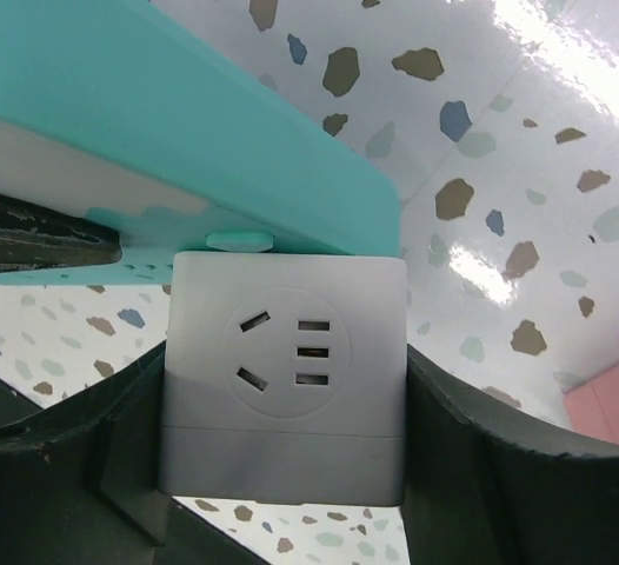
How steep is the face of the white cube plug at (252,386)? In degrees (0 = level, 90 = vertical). 44 degrees.
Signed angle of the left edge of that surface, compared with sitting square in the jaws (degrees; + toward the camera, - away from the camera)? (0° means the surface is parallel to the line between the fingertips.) 0
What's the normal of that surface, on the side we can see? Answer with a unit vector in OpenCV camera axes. (0.04, -0.24, -0.97)
